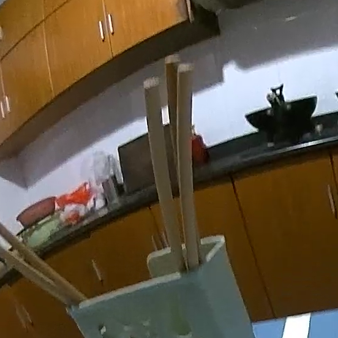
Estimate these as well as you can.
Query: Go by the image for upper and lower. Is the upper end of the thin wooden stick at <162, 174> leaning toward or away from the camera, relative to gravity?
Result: toward
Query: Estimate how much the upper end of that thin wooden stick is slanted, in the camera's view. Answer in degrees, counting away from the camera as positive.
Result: -28
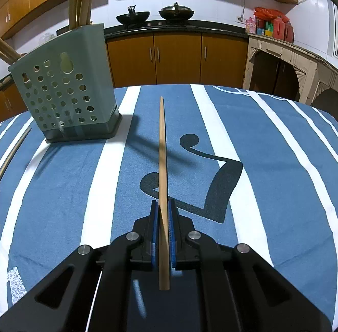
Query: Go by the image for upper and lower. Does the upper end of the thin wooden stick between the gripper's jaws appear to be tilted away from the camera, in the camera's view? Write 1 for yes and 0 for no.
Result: 1
